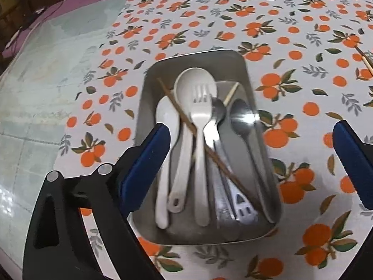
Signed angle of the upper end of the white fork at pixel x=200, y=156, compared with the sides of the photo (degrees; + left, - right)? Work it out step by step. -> Ends: upper x=202, y=84; lower x=202, y=226
Result: 0
